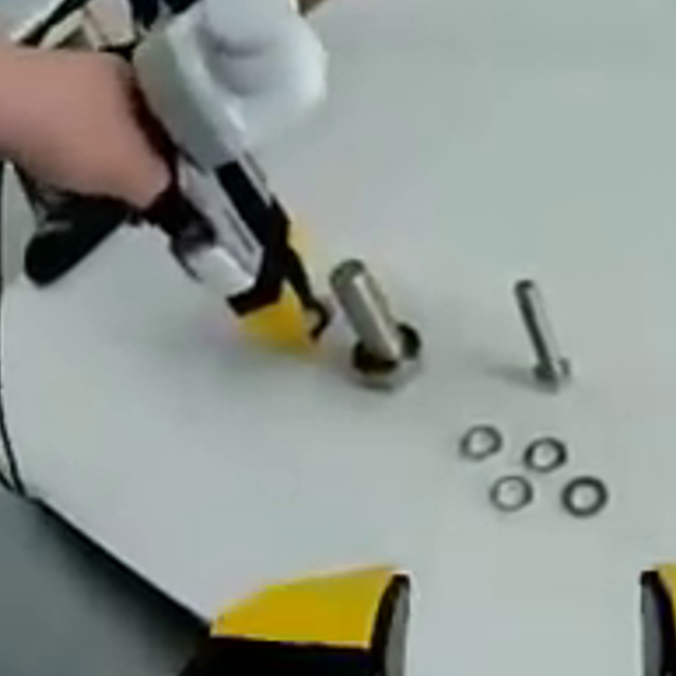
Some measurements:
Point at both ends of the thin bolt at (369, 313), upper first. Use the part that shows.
(341, 264) and (397, 362)
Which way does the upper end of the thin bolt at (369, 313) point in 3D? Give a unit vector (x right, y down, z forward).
x=-0.43, y=-0.69, z=-0.59
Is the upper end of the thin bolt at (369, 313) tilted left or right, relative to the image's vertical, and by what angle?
30° left
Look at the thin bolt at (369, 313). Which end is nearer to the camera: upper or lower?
upper
